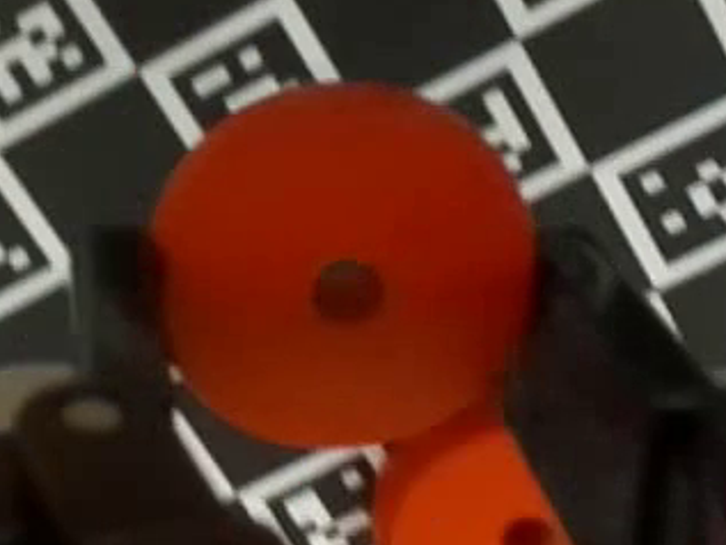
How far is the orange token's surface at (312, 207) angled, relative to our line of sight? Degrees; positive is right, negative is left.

8

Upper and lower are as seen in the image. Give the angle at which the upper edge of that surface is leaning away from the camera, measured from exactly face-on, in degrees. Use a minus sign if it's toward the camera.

-11

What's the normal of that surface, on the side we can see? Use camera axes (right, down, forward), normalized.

x=0.16, y=0.22, z=-0.96

